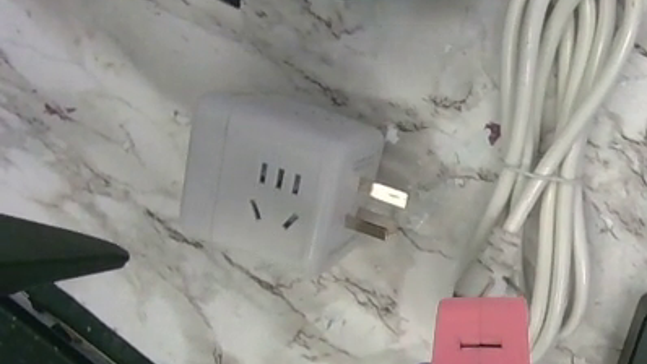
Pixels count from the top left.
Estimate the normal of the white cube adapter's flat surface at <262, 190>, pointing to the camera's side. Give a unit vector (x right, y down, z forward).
[-0.34, 0.14, -0.93]
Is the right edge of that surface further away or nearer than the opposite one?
Nearer.
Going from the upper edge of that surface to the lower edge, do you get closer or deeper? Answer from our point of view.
Deeper.
